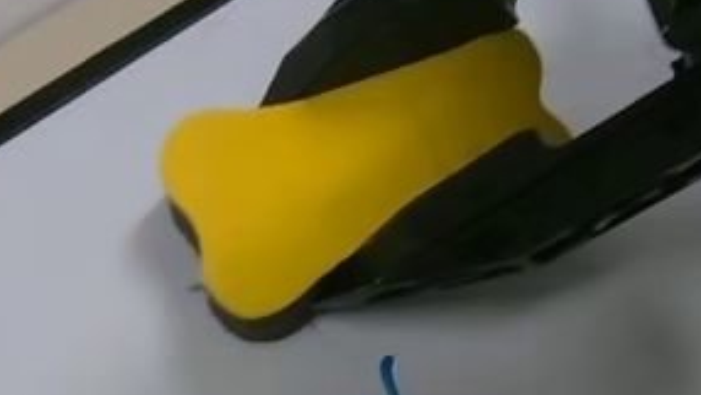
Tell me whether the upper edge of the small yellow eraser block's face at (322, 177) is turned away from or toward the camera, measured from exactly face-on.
Away.
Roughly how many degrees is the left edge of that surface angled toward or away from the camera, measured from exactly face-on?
6° toward.
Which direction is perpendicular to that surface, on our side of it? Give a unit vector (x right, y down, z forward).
(0.11, -0.43, -0.90)
